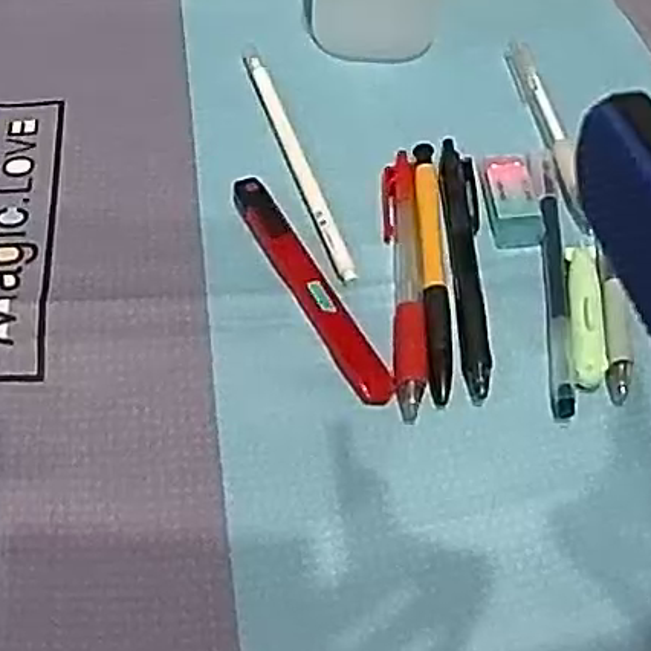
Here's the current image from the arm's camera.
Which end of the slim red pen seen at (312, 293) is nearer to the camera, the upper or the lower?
The lower end
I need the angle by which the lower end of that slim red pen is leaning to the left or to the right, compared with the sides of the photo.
34 deg to the right
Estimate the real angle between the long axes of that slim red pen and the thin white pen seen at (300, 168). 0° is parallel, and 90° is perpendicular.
10 deg
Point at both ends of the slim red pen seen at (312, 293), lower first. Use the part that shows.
(387, 404) and (238, 179)
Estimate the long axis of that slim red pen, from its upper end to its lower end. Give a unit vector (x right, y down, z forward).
(0.48, 0.75, -0.45)
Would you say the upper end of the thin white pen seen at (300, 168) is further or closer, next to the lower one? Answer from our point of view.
Further
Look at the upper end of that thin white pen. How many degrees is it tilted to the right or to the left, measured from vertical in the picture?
24 deg to the left
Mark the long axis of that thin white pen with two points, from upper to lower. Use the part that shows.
(249, 52) and (351, 283)
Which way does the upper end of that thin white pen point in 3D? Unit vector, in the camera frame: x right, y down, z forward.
(-0.32, -0.80, 0.51)
